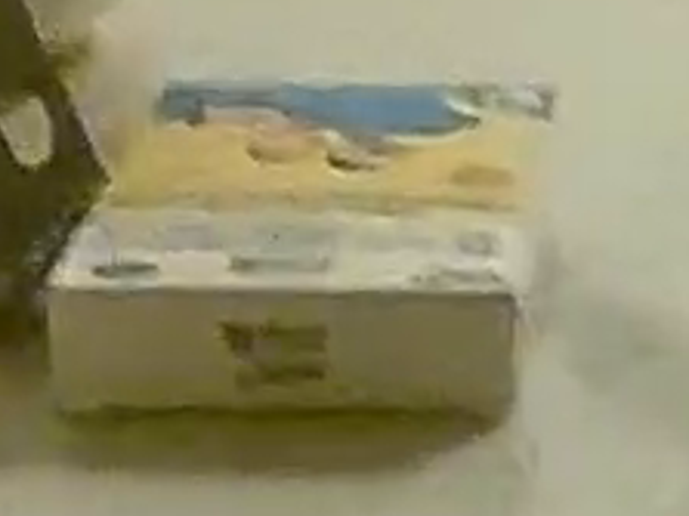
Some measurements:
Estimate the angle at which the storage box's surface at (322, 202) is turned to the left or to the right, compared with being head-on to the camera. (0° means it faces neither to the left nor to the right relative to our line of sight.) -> 7° left.
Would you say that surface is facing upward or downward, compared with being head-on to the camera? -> Up.
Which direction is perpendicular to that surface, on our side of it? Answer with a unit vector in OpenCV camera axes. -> [-0.05, -0.90, -0.43]
